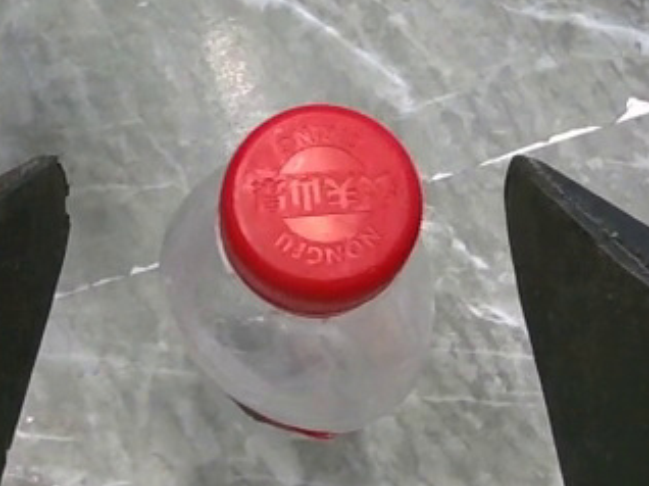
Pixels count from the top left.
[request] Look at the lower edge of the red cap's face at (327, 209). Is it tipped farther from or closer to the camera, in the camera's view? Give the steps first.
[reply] Normal (right, down, forward): [0.06, -0.22, -0.97]
Result: closer
